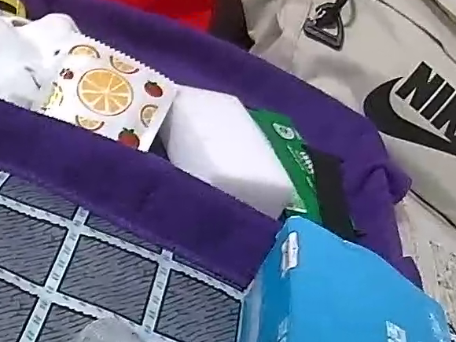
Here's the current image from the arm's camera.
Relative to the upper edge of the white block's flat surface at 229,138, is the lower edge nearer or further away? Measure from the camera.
Nearer

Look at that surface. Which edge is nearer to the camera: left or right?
Left

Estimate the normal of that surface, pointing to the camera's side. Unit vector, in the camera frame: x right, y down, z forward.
x=0.37, y=-0.74, z=-0.56

